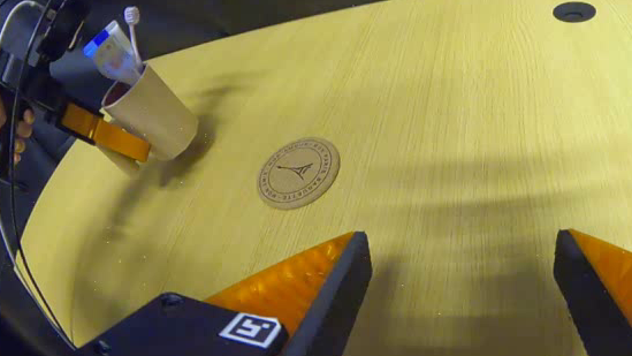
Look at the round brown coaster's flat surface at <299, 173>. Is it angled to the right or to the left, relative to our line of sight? to the left
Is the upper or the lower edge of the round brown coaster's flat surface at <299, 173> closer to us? the lower edge
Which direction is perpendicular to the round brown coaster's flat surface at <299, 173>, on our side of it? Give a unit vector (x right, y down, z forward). (-0.46, -0.54, -0.70)
